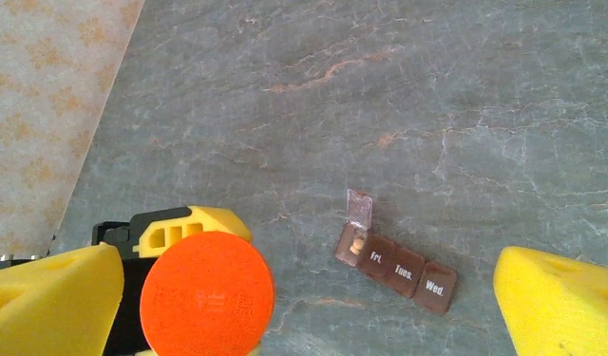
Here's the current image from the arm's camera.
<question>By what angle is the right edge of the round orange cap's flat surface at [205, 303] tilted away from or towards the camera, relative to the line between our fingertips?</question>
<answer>6° away from the camera.</answer>
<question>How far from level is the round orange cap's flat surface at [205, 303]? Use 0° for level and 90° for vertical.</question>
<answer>36°.</answer>
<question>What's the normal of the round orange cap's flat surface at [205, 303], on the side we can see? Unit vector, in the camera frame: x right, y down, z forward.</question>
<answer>[0.09, -0.29, -0.95]</answer>
